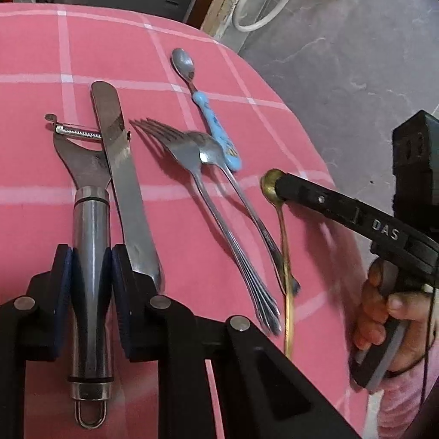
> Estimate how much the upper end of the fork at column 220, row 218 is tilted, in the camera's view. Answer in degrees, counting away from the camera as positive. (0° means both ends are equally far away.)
5
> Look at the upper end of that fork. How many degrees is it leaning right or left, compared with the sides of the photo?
28° left
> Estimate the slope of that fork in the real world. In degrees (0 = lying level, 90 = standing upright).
4°
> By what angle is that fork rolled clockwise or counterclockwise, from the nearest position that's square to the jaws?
29° counterclockwise
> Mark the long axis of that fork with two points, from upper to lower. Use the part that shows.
column 151, row 105 and column 274, row 336
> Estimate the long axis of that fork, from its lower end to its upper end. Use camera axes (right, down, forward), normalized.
[-0.49, -0.87, 0.07]
